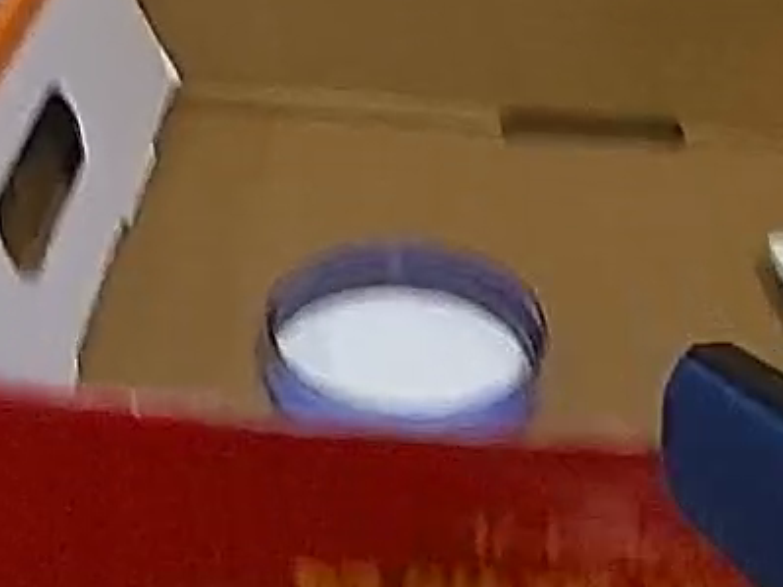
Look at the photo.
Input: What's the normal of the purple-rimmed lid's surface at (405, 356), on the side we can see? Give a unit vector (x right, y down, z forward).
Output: (0.00, -0.76, -0.65)
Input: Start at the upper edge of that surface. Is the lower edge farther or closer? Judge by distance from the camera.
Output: Closer.
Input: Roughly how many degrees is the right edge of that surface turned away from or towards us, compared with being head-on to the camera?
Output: 1 degree away.
